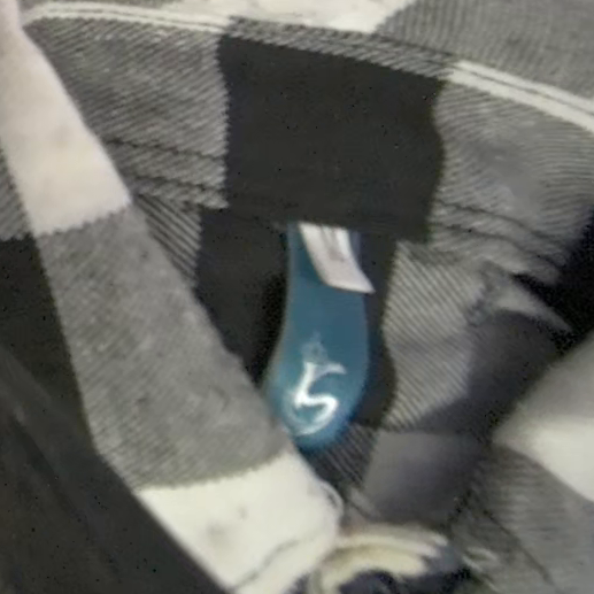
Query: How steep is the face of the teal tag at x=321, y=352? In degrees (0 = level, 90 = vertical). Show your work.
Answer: Normal (right, down, forward): [0.62, 0.16, -0.77]
Up: [0.61, 0.26, -0.75]
Result: 5 deg.
